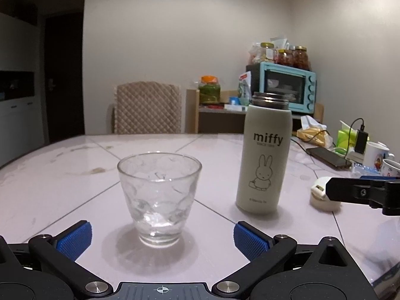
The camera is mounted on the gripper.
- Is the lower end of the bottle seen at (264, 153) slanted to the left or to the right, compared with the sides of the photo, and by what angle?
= 9 degrees left.
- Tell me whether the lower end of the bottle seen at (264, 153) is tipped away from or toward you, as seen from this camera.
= Away.
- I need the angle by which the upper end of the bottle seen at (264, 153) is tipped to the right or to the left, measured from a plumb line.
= 1 degree right.
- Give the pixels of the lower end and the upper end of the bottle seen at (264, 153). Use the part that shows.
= (253, 213) and (271, 93)
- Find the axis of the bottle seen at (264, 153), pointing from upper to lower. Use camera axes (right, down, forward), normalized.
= x=-0.07, y=0.96, z=0.26
